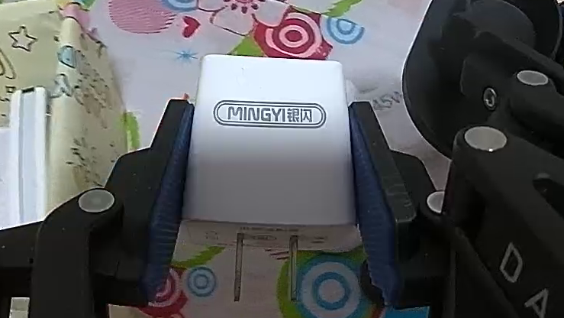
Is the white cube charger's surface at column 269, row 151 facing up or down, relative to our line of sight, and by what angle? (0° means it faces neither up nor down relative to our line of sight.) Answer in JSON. {"direction": "up", "degrees": 20}
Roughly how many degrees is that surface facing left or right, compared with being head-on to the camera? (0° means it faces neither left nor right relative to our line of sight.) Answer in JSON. {"direction": "right", "degrees": 4}
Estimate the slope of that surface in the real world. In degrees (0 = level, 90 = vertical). 10°.
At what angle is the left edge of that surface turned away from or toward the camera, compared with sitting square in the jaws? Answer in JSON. {"direction": "toward", "degrees": 2}
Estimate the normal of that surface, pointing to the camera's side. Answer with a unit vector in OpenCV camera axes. (0.08, -0.33, -0.94)
